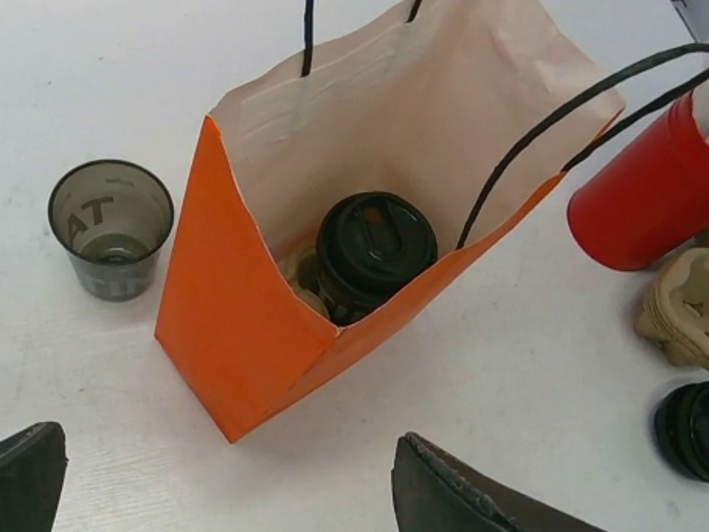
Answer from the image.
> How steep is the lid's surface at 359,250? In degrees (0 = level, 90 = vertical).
3 degrees
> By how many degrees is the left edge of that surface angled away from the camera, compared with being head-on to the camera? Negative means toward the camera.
-19
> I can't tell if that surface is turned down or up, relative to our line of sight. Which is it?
up
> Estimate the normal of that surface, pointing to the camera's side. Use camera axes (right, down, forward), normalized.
(0.29, -0.45, -0.85)
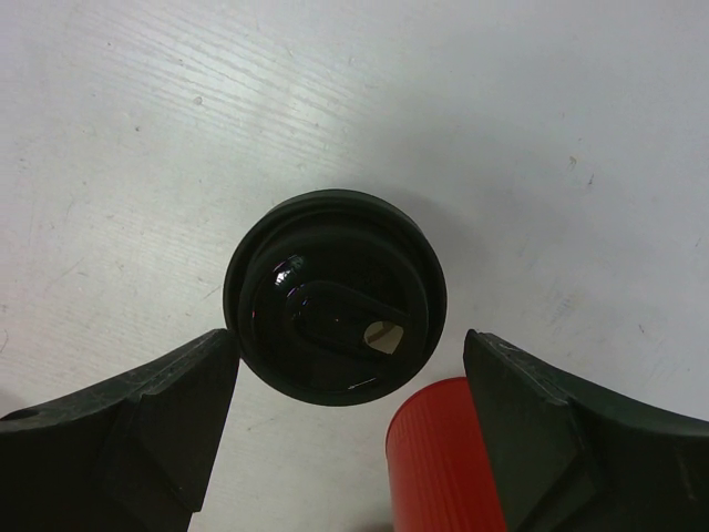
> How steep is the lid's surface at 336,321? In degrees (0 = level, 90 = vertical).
8 degrees
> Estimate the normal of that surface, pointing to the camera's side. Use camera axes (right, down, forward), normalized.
(0.01, 0.42, -0.91)
